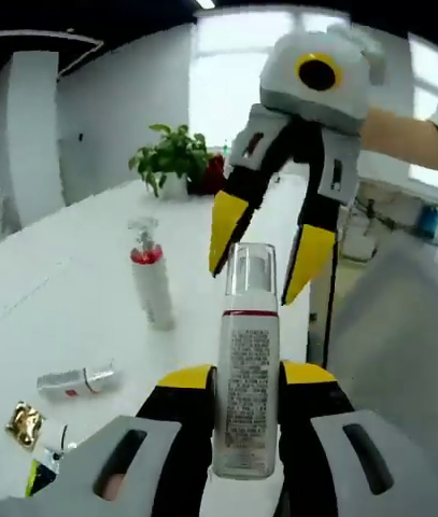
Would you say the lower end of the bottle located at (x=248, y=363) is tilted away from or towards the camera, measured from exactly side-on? Towards
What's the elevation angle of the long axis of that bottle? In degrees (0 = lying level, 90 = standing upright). 28 degrees
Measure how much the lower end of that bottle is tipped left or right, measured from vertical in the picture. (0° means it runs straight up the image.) 3 degrees left
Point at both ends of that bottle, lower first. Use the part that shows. (x=241, y=479) and (x=252, y=244)
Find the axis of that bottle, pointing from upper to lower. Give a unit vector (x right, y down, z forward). x=-0.10, y=0.84, z=-0.54
